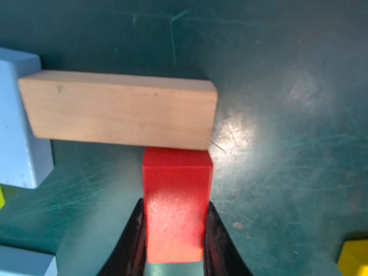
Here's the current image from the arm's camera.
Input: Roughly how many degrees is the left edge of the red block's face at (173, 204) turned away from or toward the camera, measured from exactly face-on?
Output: Toward the camera by 4°
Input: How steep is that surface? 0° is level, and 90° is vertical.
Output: 5°
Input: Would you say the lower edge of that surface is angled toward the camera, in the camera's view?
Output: No
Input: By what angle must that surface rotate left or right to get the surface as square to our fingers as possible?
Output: Turn it left by 1°
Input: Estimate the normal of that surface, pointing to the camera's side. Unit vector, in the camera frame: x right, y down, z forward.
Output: (0.11, 0.42, -0.90)
